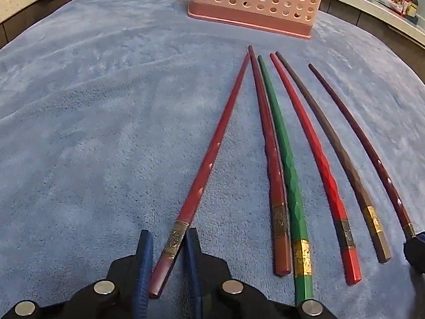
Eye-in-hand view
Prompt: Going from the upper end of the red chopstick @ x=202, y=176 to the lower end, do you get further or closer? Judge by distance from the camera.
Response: closer

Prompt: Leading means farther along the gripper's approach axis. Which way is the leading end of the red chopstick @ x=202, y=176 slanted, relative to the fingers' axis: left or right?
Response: right

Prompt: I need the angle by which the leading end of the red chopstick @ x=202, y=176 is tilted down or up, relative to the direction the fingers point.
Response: up by 36°

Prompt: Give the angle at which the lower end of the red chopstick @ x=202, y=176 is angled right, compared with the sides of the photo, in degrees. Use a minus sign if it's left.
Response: -22

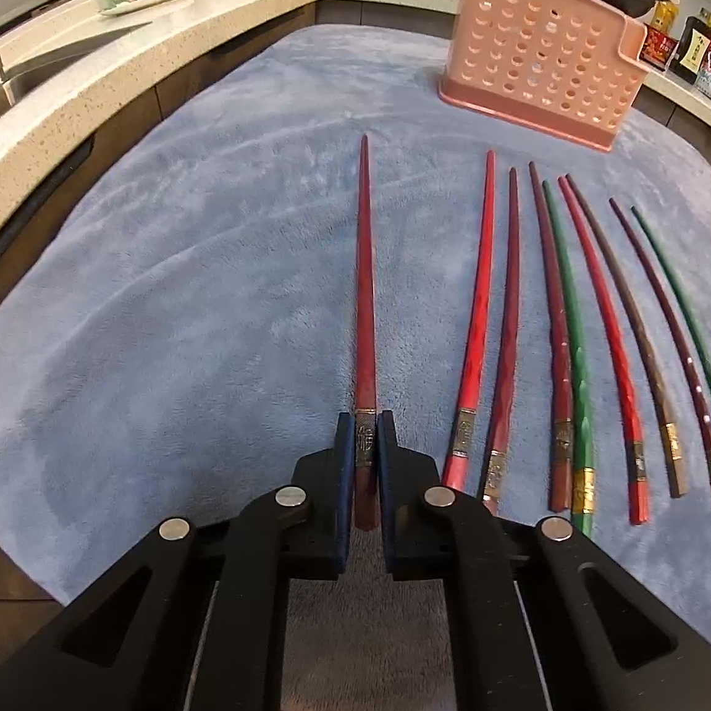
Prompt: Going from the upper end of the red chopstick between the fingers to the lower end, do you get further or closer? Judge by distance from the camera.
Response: closer

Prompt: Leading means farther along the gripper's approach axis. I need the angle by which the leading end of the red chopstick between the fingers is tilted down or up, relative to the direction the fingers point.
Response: up by 40°

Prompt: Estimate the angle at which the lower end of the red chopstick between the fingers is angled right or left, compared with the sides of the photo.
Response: 0°

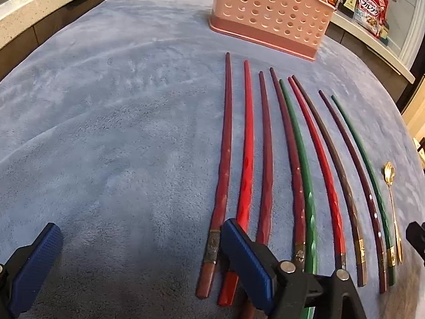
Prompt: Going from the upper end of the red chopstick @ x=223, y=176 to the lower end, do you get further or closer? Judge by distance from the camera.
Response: closer

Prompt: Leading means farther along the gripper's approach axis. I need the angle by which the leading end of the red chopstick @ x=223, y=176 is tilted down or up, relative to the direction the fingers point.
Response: up by 43°

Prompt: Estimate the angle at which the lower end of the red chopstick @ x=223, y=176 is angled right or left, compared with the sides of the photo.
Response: left by 6°

